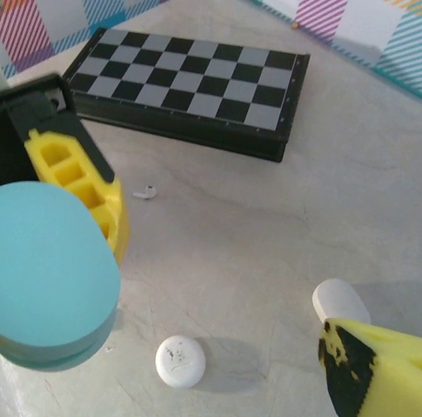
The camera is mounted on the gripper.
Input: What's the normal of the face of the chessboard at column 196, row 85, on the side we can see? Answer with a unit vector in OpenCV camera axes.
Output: x=0.04, y=-0.51, z=-0.86
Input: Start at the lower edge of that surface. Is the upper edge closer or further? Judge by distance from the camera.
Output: Further
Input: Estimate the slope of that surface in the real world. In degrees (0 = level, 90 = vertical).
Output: 1 degree
